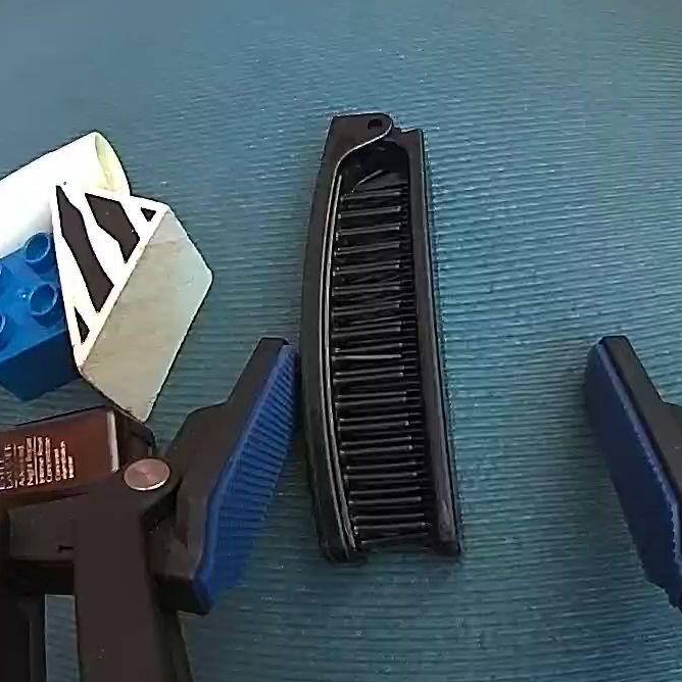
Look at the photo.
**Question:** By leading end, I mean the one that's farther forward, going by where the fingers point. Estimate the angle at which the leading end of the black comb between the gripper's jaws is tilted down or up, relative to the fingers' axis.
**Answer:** 39 degrees up

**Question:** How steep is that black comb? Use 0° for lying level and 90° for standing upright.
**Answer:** 5 degrees

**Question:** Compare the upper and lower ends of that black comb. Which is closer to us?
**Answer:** the lower end

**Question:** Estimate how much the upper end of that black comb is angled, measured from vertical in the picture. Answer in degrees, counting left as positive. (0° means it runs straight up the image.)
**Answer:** 1

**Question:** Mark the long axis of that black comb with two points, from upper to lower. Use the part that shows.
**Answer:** column 371, row 113 and column 380, row 560

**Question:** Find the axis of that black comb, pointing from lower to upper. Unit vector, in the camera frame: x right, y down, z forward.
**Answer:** (0.01, -0.92, 0.38)

